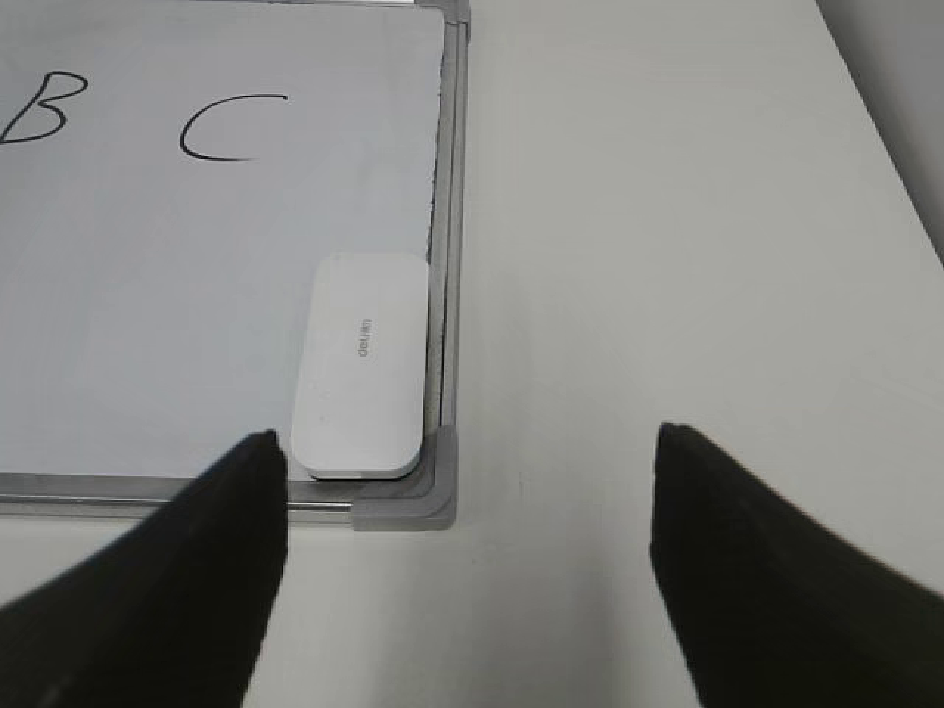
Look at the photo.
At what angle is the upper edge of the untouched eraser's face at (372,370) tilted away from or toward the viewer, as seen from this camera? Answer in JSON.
{"direction": "away", "degrees": 38}
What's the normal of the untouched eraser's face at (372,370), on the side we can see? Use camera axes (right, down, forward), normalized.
x=-0.01, y=-0.63, z=-0.77
